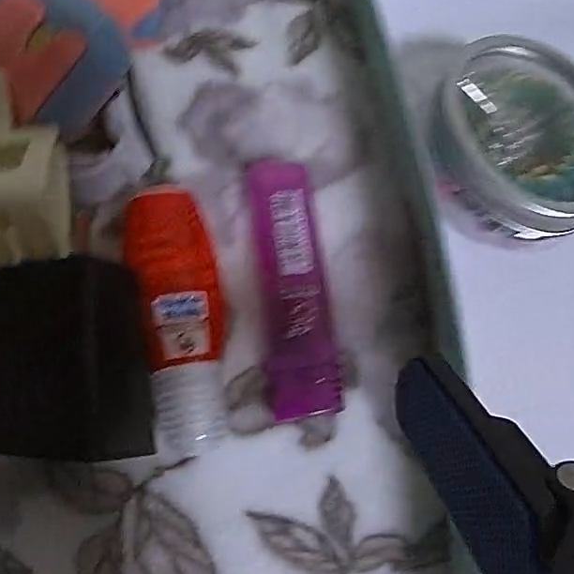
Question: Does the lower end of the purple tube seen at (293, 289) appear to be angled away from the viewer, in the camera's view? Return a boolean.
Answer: False

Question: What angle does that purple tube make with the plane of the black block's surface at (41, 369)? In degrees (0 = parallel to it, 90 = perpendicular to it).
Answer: 2 degrees.

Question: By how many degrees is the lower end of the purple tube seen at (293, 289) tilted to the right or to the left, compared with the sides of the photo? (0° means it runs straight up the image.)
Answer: 8 degrees to the right.

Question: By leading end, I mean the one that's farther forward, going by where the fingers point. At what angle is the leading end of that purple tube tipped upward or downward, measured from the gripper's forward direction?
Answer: 47 degrees upward.

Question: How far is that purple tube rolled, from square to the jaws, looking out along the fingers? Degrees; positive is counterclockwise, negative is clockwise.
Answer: 5

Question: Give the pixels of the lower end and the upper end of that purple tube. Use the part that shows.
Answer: (310, 420) and (272, 158)

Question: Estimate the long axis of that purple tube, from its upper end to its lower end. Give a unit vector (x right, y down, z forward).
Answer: (0.14, 0.95, -0.28)

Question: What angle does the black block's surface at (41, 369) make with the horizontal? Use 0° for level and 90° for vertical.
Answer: 23 degrees.

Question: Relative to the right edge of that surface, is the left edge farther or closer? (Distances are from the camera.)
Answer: Farther.

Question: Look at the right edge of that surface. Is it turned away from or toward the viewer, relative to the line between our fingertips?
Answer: Toward the viewer.

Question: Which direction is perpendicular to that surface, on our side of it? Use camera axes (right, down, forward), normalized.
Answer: (-0.26, -0.20, -0.94)

